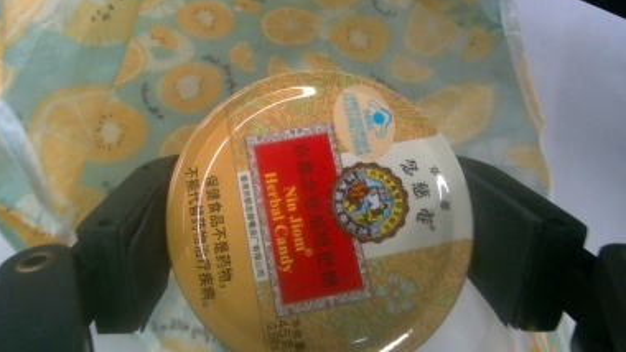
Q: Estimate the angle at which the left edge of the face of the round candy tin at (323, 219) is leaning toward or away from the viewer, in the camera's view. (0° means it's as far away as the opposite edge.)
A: toward the viewer by 9 degrees
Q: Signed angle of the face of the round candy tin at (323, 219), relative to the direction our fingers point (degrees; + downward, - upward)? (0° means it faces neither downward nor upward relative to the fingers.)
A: -29
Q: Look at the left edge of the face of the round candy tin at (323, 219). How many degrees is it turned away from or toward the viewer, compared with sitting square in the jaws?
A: toward the viewer by 2 degrees
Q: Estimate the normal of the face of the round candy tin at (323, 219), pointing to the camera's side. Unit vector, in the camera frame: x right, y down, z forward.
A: (0.14, -0.13, -0.98)
